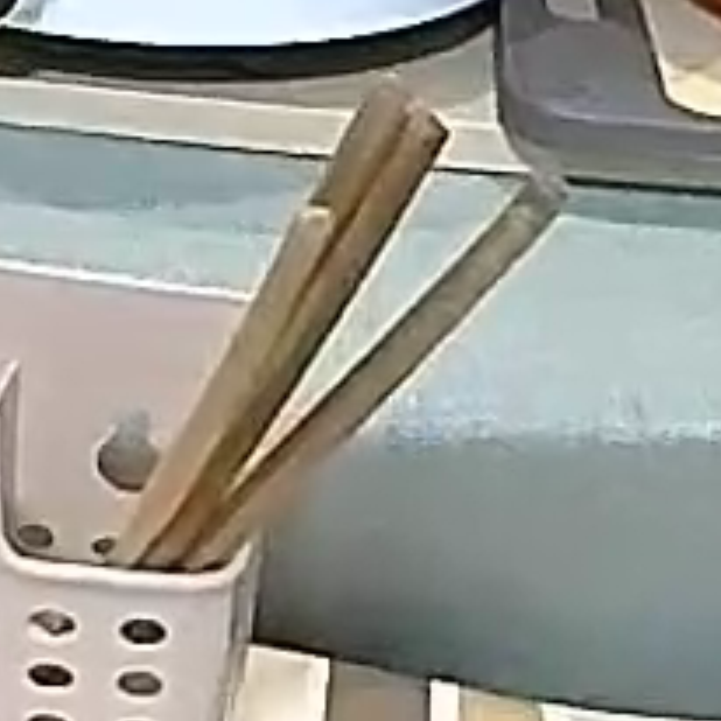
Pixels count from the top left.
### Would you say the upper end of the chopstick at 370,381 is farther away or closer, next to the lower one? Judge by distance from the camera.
Closer.

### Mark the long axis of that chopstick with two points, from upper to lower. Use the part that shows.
556,188 and 181,569

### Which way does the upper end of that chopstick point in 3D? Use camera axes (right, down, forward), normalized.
(0.53, -0.55, -0.65)

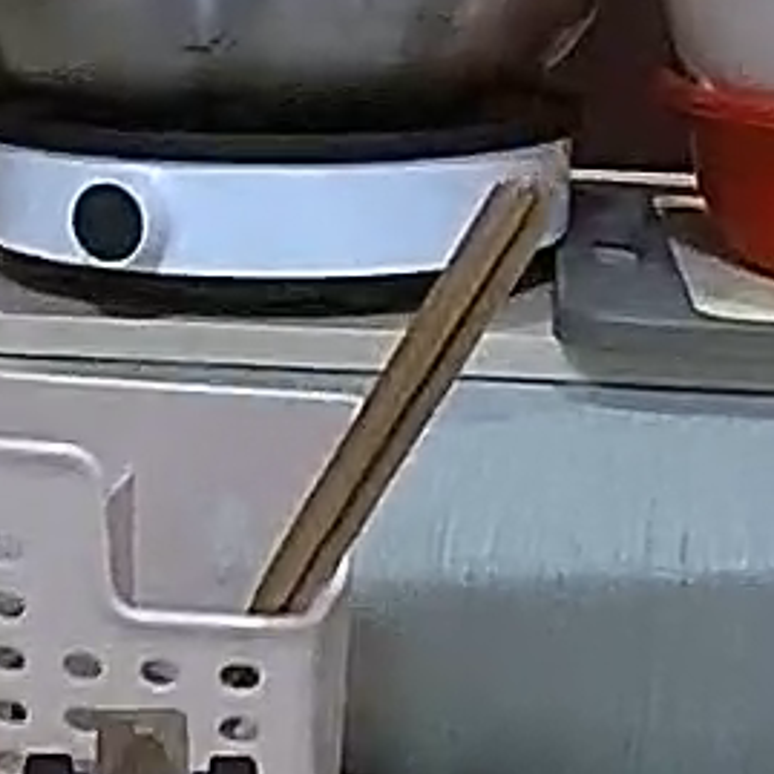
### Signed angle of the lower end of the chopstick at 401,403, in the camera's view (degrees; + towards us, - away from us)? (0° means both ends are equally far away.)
-39

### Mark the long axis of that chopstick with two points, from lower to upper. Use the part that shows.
266,623 and 533,182

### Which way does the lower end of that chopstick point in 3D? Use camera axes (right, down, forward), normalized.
(-0.40, 0.68, 0.62)

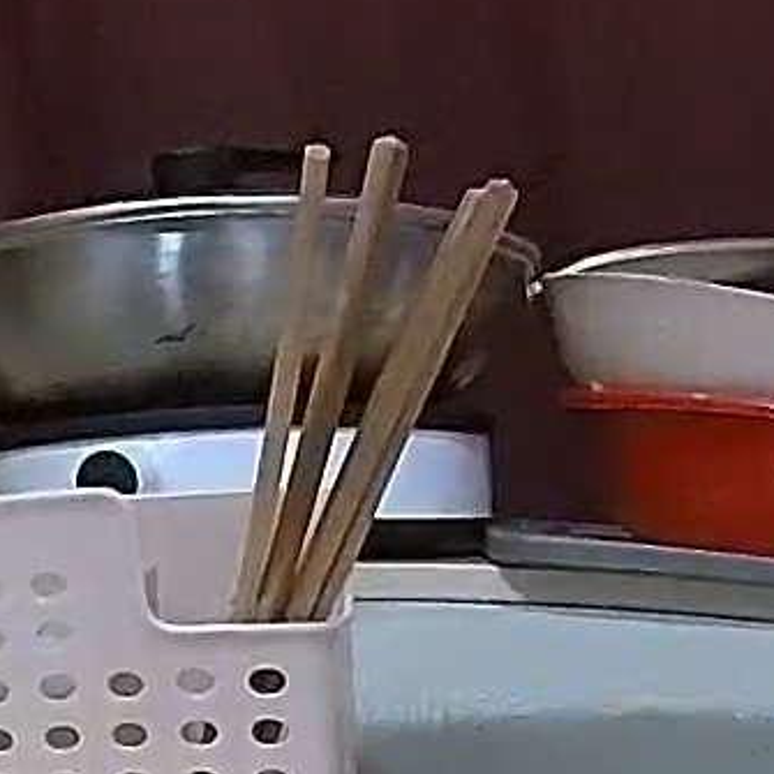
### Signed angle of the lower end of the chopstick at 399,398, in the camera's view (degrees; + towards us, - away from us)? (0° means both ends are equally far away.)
-18

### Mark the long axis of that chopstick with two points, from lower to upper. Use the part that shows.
298,624 and 500,178

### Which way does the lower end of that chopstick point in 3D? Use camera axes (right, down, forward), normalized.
(-0.38, 0.87, 0.30)

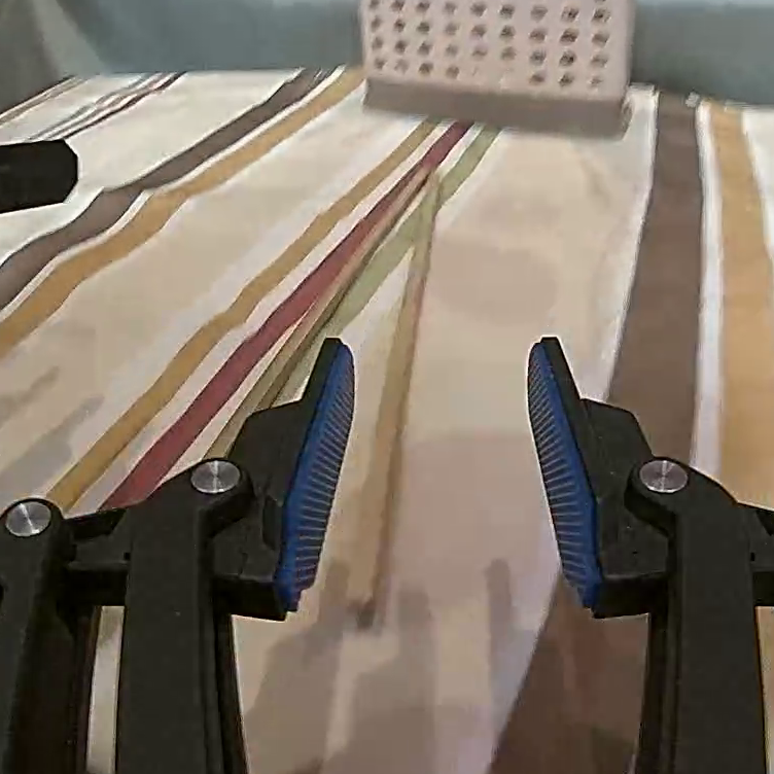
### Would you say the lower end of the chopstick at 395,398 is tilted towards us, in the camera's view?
Yes.

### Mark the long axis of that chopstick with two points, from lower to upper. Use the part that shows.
358,615 and 433,178

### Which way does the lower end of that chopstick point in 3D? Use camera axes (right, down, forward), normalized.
(-0.13, 0.70, -0.70)

